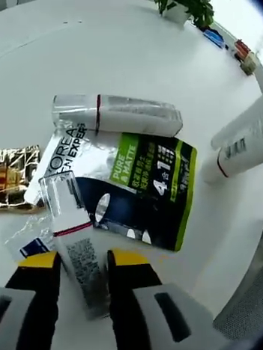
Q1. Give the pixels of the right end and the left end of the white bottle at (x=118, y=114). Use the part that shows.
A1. (x=182, y=126) and (x=52, y=110)

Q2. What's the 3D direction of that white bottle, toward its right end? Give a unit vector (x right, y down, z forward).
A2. (0.97, 0.09, 0.25)

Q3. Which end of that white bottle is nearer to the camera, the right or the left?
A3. The left end

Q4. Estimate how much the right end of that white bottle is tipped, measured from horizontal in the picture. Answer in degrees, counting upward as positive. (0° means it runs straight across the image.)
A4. -7

